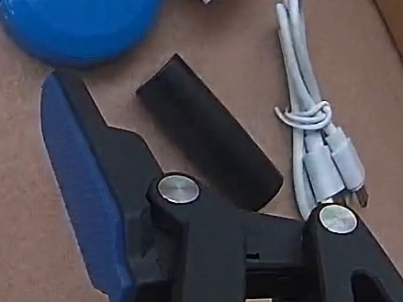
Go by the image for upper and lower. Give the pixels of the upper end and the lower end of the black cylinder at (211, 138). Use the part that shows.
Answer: (153, 73) and (268, 204)
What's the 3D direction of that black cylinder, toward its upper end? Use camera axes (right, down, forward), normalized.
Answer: (-0.66, -0.73, -0.19)
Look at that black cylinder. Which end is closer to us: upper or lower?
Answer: upper
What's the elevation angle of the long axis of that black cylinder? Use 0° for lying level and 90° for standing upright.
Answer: 2 degrees
